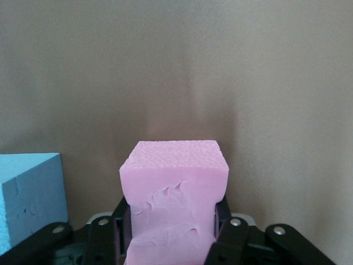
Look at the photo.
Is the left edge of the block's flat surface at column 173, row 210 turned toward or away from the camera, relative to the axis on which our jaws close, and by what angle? Toward by 2°.
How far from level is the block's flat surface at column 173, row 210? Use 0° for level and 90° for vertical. 4°.
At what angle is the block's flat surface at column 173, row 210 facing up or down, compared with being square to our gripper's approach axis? Down by 6°.
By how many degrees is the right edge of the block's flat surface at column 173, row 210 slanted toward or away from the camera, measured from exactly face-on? Toward by 2°.
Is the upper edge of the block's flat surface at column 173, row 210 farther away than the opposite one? No.
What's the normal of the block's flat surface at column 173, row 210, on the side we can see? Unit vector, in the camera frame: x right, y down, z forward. [-0.02, 0.24, -0.97]
